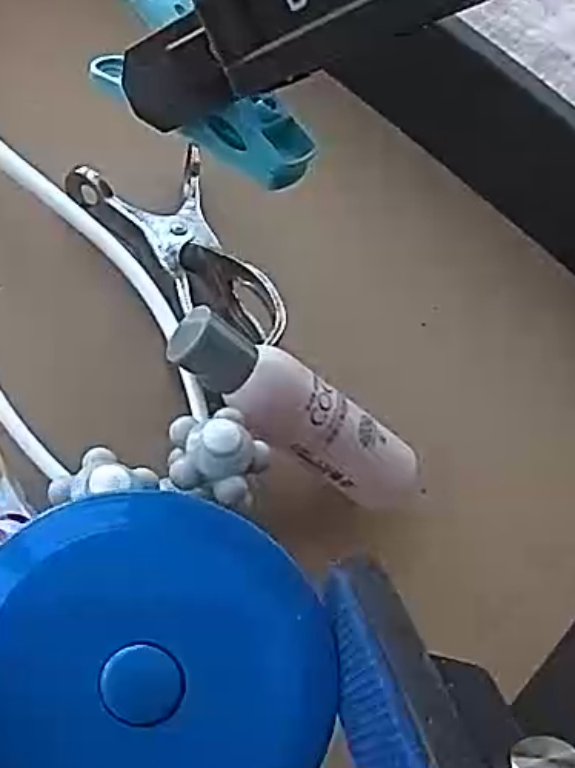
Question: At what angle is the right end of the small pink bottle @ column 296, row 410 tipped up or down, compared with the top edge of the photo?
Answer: 37° down.

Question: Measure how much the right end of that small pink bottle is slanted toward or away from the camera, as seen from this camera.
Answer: 30° away from the camera.

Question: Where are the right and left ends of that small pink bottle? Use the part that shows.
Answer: column 414, row 499 and column 178, row 322

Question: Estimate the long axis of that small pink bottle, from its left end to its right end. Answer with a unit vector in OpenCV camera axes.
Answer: [0.70, 0.53, 0.47]

